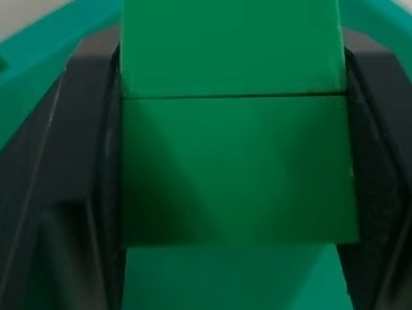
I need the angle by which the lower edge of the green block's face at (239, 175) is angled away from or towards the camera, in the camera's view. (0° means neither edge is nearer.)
away by 6 degrees
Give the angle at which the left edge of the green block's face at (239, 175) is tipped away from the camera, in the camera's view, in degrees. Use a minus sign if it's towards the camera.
-4
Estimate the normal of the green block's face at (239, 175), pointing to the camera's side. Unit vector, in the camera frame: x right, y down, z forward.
[0.00, 0.06, -1.00]
